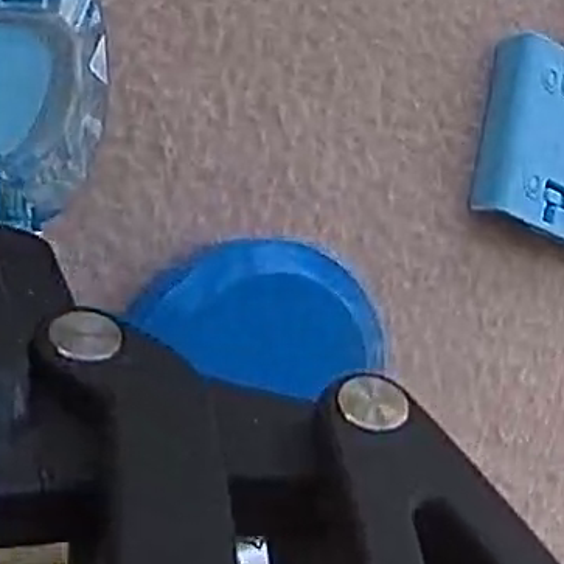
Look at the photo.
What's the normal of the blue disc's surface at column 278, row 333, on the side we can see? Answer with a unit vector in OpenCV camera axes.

(0.50, 0.06, -0.86)

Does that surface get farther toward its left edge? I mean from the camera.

No

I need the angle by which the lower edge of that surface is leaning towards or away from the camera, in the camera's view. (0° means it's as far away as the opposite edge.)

Away by 7°

